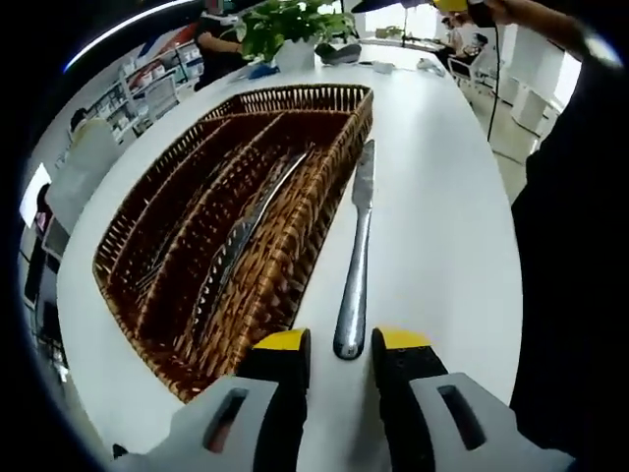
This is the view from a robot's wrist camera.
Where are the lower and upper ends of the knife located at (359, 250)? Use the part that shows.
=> (348, 359) and (366, 139)
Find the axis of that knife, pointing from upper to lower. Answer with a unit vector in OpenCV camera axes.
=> (-0.18, 0.84, -0.51)
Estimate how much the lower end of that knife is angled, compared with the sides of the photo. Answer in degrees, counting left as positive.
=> 5
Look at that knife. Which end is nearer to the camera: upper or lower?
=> Lower.
